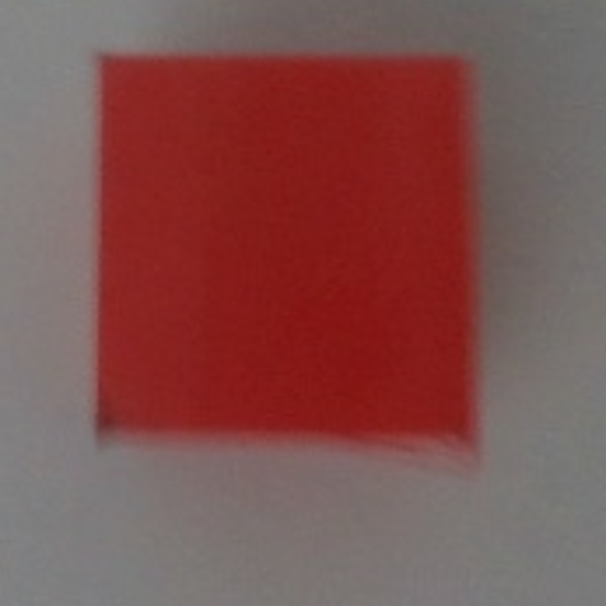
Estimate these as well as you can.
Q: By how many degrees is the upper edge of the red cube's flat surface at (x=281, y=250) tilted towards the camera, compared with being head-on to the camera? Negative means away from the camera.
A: -5
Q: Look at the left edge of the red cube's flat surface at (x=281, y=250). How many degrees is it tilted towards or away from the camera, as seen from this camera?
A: 2° towards the camera
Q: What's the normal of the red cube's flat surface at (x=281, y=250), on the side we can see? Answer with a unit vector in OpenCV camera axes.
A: (0.05, -0.05, -1.00)
